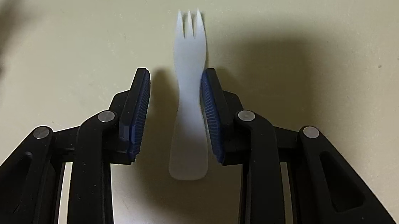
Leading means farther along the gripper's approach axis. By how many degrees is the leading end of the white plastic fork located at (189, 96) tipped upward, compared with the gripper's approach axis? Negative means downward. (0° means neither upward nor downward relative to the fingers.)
37
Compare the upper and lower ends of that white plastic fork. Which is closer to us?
the lower end
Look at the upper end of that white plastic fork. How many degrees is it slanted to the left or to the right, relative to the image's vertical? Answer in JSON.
{"direction": "right", "degrees": 1}
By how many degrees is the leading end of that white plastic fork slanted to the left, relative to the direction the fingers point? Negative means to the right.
-3
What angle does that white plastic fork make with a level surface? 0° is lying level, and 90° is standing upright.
0°
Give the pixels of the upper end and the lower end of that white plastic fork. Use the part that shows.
(189, 10) and (188, 180)
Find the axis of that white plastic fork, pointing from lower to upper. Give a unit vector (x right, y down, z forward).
(-0.01, -0.97, 0.25)
